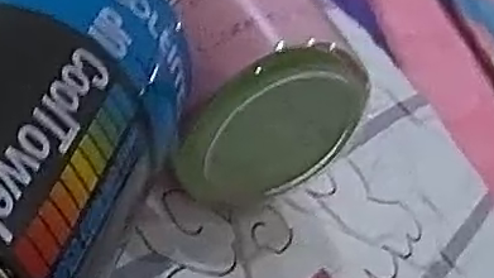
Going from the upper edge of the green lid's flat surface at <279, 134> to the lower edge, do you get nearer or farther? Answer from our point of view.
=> farther
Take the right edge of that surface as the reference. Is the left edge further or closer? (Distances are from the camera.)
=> closer
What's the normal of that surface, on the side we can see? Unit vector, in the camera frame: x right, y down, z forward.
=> [0.46, 0.70, -0.55]
